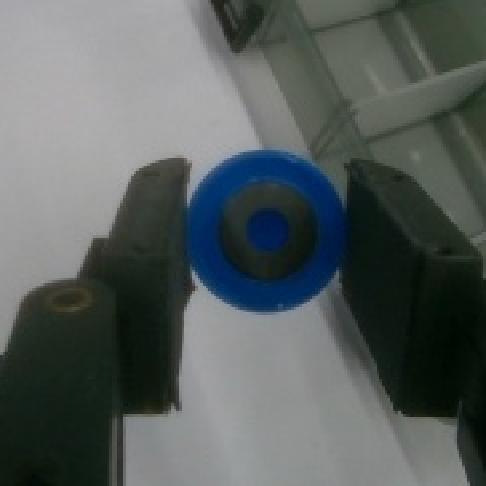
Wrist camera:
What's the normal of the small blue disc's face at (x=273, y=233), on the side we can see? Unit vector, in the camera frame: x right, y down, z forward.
(0.05, 0.18, -0.98)
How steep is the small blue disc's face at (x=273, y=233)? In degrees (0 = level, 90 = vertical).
25°
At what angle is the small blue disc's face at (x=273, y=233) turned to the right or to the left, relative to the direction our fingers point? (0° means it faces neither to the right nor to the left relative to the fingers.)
0°
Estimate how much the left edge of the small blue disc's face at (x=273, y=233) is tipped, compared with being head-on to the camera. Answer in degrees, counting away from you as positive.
-6
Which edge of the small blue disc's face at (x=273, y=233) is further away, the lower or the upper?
Lower
